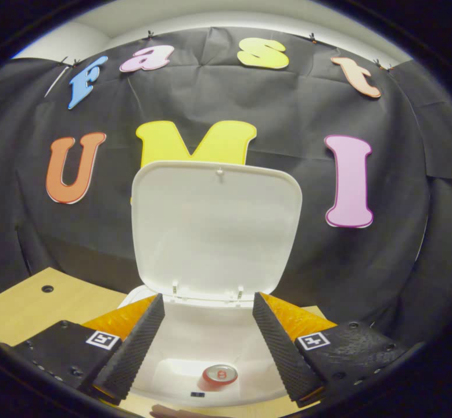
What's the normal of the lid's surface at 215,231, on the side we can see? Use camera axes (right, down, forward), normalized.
x=0.01, y=0.23, z=-0.97
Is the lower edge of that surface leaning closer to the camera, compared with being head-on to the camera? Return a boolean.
false
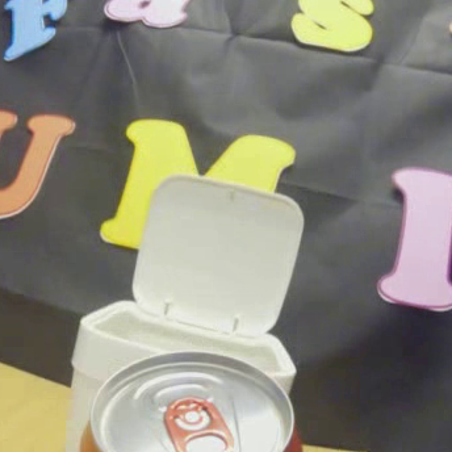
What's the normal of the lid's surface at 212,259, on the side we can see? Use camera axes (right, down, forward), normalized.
x=-0.07, y=0.00, z=-1.00
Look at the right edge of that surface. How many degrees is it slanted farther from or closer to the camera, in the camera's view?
closer to the camera by 6°
